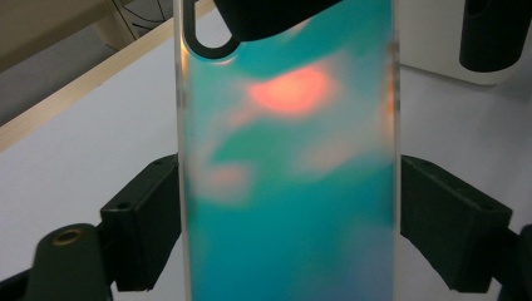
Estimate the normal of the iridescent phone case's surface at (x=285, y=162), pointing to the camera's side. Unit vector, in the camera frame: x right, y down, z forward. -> [0.02, 0.04, -1.00]
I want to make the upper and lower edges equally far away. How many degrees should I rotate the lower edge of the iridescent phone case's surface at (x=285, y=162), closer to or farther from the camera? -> turn it closer to the camera by 5 degrees
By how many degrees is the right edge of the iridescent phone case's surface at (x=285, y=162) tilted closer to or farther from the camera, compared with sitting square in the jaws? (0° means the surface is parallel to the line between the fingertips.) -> farther from the camera by 1 degree
